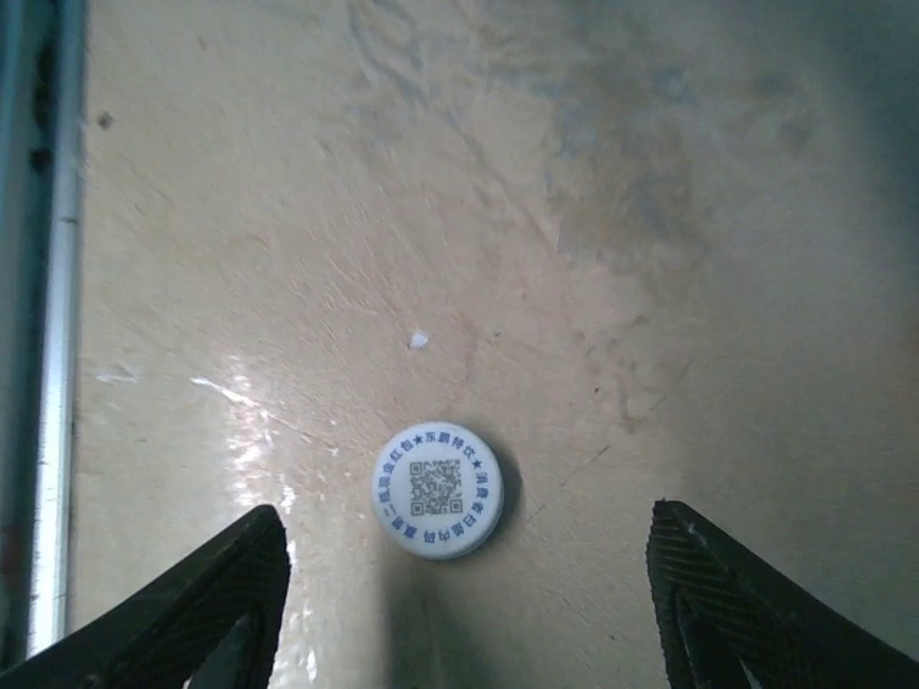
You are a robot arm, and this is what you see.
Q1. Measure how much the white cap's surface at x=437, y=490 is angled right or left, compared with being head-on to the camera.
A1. 2 deg left.

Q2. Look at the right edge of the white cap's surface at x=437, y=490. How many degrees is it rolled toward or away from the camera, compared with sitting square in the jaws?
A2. 2 deg away.

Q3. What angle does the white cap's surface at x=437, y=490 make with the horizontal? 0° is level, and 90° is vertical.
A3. 3 deg.

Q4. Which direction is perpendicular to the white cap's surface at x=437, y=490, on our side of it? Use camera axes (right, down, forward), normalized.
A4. [0.01, -0.34, -0.94]

